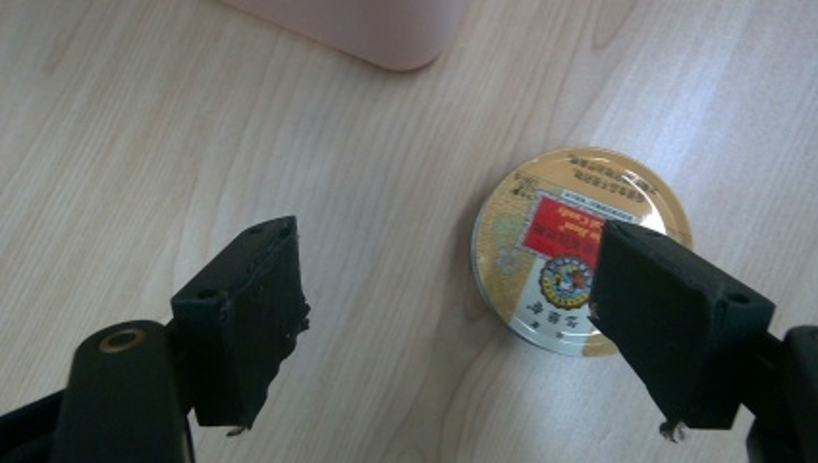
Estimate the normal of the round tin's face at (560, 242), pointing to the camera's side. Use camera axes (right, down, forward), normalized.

x=-0.12, y=-0.08, z=-0.99

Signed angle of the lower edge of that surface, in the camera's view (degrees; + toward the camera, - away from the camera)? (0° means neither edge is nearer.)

3

